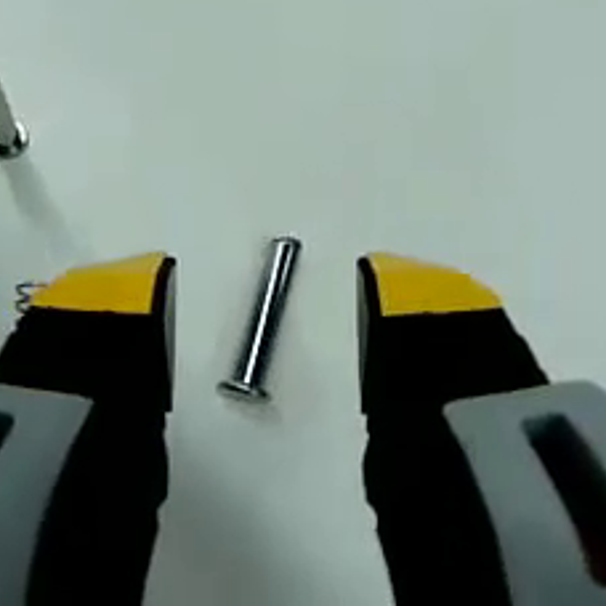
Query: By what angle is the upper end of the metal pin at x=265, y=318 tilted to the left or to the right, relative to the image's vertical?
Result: 16 deg right
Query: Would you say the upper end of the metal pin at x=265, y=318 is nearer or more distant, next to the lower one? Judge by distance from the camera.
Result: more distant
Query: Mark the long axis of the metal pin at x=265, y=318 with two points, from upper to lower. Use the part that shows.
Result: x=288, y=236 and x=241, y=399
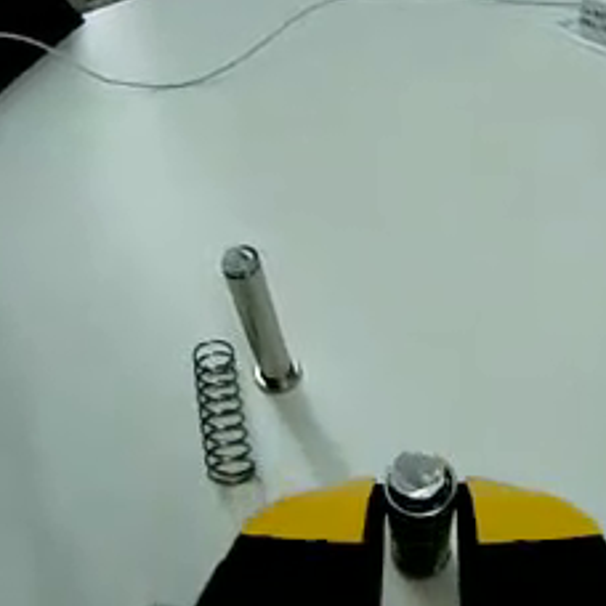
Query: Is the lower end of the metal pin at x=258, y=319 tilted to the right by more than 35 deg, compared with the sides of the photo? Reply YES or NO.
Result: NO
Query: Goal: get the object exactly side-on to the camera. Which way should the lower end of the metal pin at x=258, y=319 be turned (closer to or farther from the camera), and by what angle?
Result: turn it 48 deg closer to the camera
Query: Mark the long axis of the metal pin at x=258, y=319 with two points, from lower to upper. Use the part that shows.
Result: x=283, y=391 and x=236, y=246
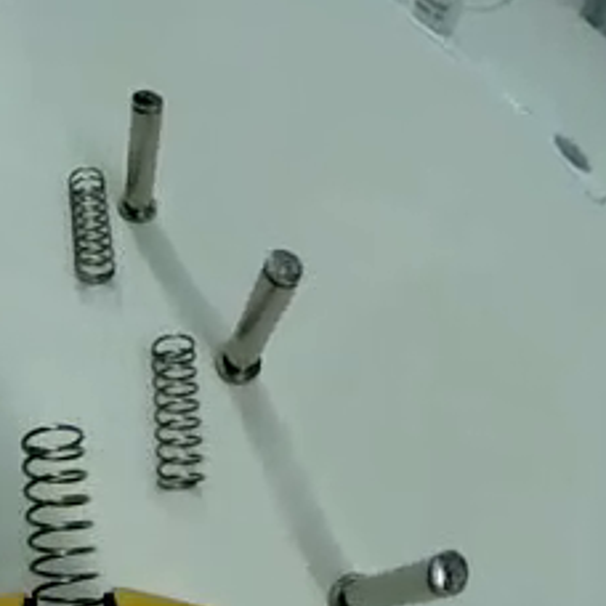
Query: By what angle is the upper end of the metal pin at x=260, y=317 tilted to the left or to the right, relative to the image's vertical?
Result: 25 deg right
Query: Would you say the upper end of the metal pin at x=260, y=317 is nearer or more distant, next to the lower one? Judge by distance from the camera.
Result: nearer
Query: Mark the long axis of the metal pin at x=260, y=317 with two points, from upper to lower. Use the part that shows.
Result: x=290, y=252 and x=228, y=382
